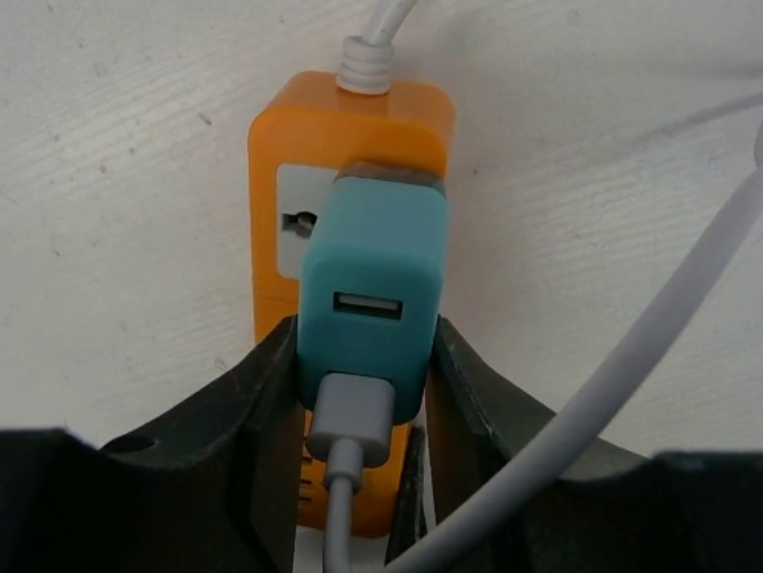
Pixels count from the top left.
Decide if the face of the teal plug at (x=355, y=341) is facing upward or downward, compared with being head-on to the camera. Downward
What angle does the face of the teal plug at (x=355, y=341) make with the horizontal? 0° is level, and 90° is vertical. 6°
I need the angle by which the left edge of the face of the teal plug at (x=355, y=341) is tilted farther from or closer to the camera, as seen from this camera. Farther from the camera by 6°
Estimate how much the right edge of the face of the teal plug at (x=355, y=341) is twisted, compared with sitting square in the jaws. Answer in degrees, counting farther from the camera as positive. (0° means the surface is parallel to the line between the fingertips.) -4
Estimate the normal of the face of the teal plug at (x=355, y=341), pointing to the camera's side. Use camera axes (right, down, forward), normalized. (-0.05, 0.46, -0.88)
